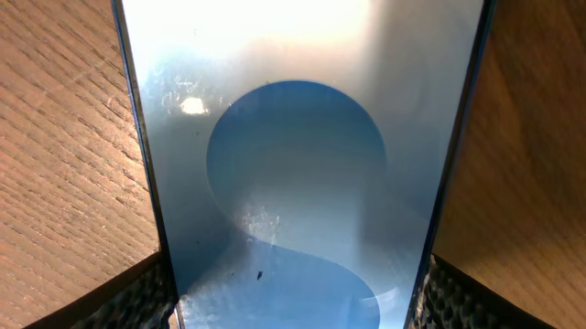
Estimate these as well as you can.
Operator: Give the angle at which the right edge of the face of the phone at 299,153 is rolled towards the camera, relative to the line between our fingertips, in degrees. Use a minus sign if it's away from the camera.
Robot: 1
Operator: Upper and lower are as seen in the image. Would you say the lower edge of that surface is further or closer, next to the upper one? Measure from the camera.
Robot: Further
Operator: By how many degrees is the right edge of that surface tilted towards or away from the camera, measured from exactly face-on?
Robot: 0°
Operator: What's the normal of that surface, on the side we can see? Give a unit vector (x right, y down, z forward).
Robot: x=-0.02, y=0.34, z=-0.94
